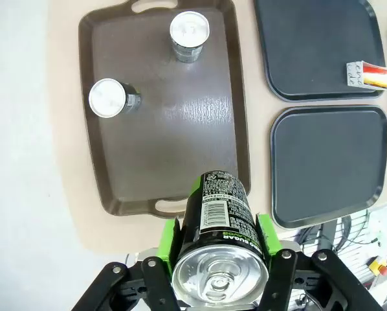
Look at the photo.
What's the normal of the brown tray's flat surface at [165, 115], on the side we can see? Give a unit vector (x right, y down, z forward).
(0.05, 0.22, -0.97)
